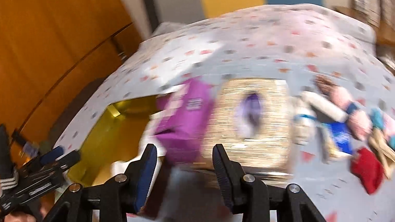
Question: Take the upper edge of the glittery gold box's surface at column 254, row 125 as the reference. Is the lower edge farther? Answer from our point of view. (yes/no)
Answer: No

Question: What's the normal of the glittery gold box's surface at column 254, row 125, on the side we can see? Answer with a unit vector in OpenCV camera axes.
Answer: (-0.27, -0.66, -0.70)

